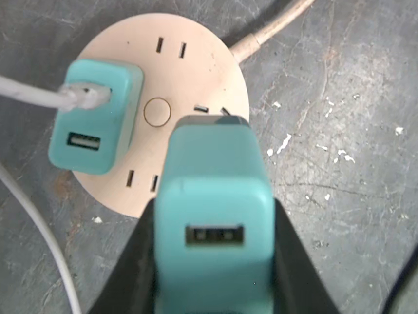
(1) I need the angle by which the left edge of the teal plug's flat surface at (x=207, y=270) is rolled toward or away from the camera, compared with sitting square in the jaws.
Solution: 1 deg toward
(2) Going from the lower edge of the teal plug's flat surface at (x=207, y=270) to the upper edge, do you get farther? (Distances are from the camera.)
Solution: nope
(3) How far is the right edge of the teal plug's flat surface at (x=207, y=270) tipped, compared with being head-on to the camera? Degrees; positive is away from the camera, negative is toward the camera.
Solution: 0
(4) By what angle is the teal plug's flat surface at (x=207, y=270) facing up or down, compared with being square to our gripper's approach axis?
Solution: 23 deg up
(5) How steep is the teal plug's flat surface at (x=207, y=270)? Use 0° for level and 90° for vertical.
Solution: 10 deg
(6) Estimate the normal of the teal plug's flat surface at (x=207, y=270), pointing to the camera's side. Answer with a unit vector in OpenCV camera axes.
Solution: x=0.01, y=0.40, z=-0.92
